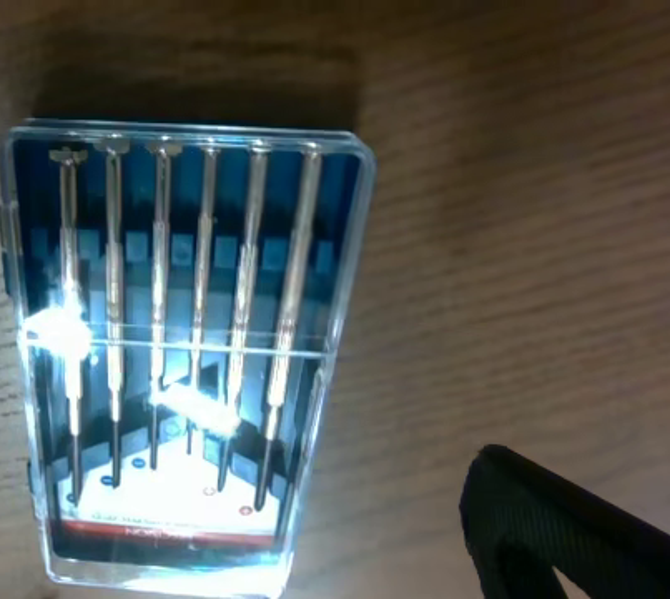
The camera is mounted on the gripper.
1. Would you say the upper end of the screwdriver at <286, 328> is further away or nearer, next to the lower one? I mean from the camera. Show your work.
Ends: upper <314, 148>; lower <257, 509>
Axis, lower to upper (right, down, forward): (0.17, -0.88, -0.45)
Result: Nearer
